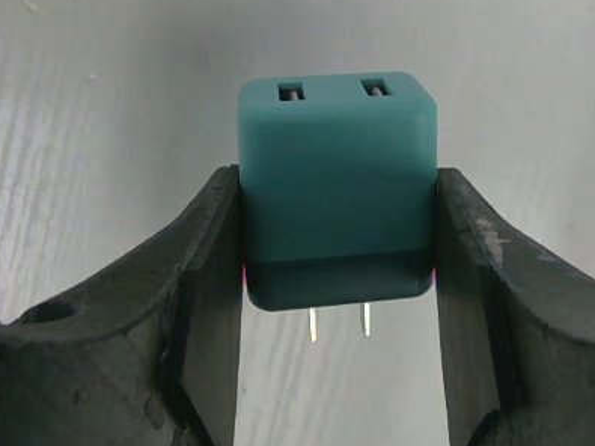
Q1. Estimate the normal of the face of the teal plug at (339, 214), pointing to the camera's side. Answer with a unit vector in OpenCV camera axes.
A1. [0.08, 0.40, -0.91]

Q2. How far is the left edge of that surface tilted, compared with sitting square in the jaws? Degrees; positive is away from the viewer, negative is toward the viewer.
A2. -9

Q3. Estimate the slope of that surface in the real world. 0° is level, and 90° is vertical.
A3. 17 degrees

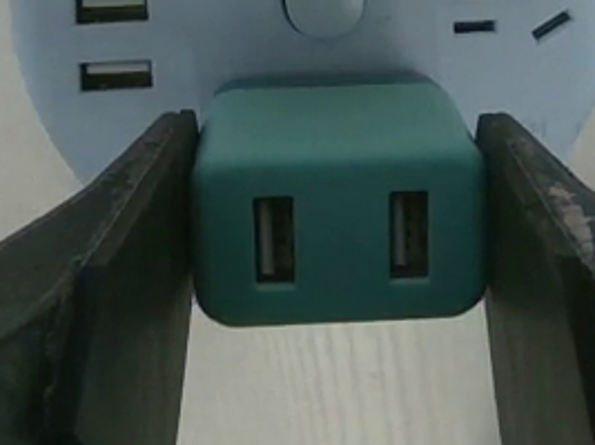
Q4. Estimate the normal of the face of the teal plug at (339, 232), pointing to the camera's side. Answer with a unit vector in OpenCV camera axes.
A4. [0.06, 0.32, -0.95]

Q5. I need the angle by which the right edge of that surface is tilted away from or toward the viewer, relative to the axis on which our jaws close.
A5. 6 degrees away from the viewer

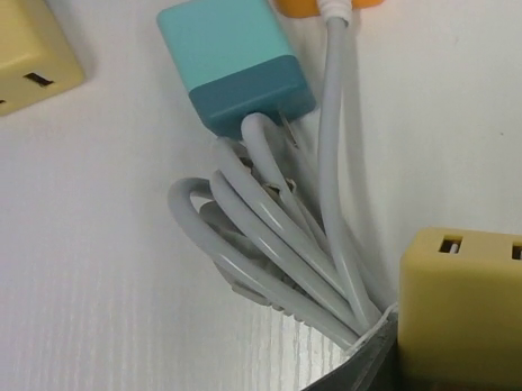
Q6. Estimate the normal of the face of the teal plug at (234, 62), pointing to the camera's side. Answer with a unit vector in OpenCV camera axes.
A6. [-0.28, -0.14, -0.95]

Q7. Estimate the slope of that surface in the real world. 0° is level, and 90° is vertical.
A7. 2 degrees

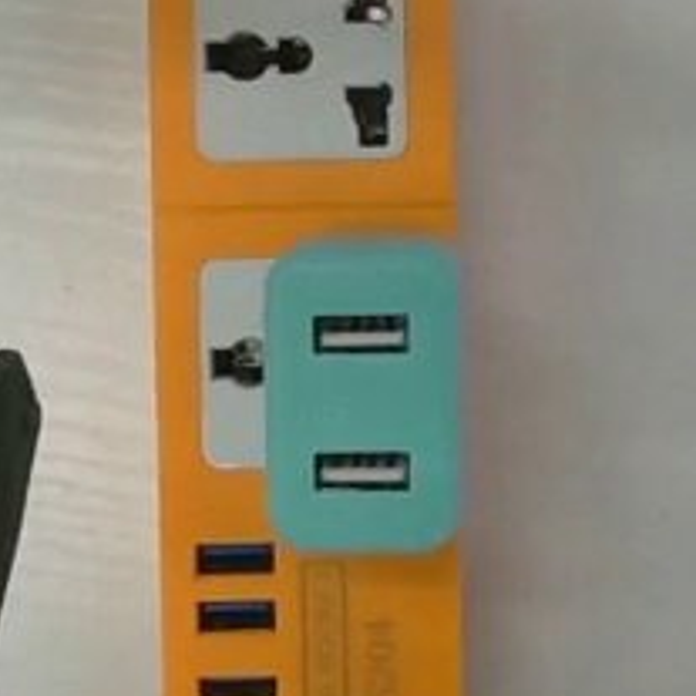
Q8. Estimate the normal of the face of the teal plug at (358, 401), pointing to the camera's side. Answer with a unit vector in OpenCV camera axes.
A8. [-0.04, 0.11, -0.99]

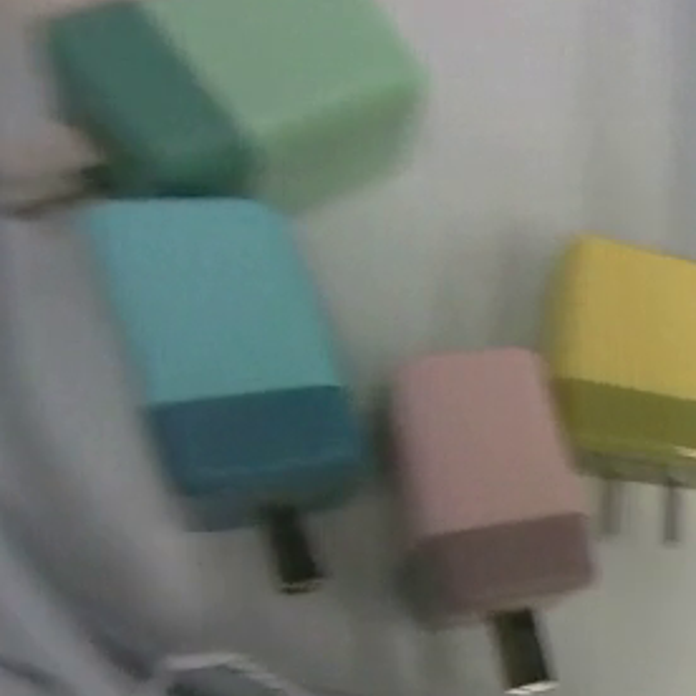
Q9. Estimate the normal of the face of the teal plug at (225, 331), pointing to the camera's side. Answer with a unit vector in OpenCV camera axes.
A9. [0.05, -0.32, -0.95]

